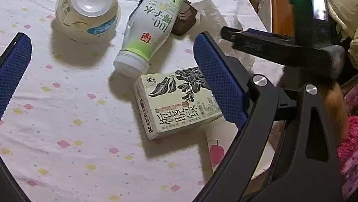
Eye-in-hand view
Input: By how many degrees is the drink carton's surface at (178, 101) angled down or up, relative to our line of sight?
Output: 27° up.
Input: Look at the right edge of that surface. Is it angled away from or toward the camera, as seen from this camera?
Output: Away.
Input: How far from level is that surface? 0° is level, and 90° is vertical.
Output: 1°.
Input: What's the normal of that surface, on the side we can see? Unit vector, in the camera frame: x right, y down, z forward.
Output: (0.39, -0.42, -0.82)
